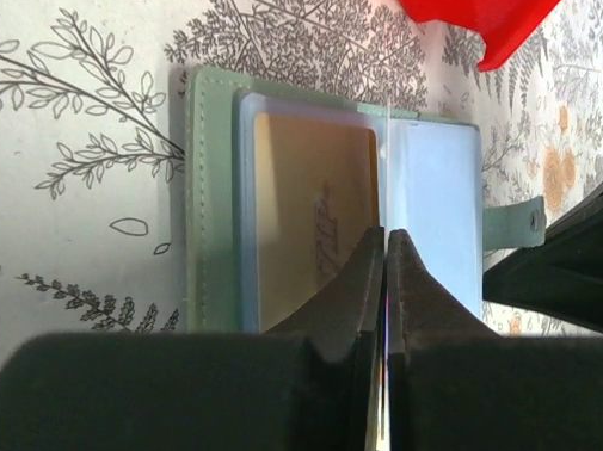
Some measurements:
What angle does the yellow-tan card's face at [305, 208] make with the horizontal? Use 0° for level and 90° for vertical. 4°
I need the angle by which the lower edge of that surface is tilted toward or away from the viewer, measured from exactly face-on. away by 1°
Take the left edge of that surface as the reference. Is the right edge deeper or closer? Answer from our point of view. deeper
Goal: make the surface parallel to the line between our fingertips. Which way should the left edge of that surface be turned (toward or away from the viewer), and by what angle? turn it away from the viewer by 52°
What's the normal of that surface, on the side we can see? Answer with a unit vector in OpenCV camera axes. (0.66, 0.04, -0.75)
